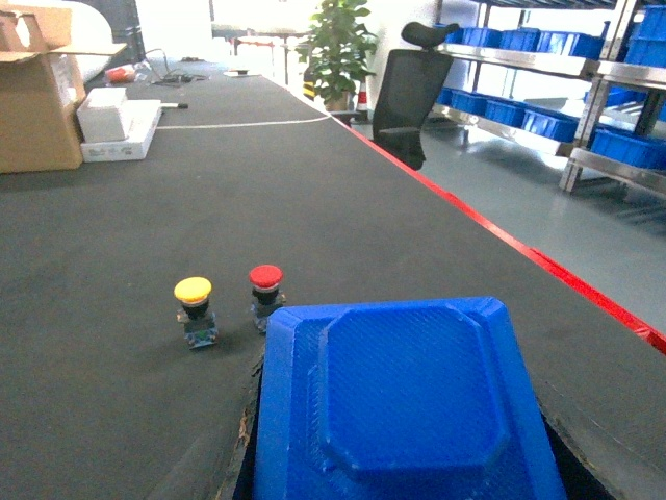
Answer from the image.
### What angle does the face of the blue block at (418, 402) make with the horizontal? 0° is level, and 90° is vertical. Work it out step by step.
Normal (right, down, forward): [0.09, -0.52, -0.85]
Up: [0.03, -0.87, -0.49]
Result: 29°

